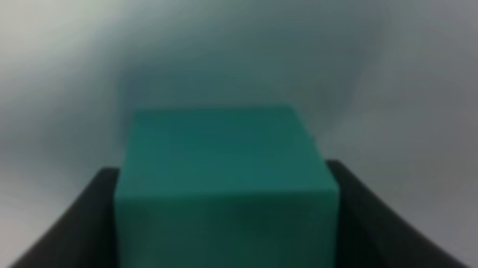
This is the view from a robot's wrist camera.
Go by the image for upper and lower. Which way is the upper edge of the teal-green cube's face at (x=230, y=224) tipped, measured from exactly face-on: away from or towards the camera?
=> towards the camera
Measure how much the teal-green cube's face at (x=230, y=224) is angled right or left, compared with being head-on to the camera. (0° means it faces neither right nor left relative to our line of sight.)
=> right by 7°
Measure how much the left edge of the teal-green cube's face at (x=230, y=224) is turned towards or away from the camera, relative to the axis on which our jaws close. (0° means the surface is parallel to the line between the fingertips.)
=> towards the camera by 1°
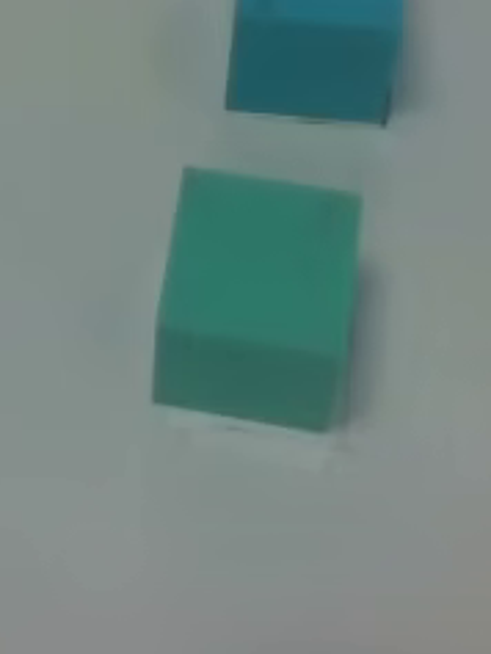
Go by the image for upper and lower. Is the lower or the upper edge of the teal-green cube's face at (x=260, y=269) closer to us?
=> the lower edge
